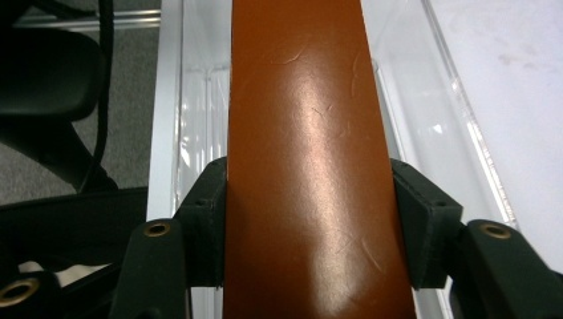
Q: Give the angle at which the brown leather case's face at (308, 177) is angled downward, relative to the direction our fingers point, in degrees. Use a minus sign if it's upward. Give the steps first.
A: Normal (right, down, forward): (0.00, -0.31, -0.95)
Fingers: (-0.01, -0.31, 0.95)
Result: -36
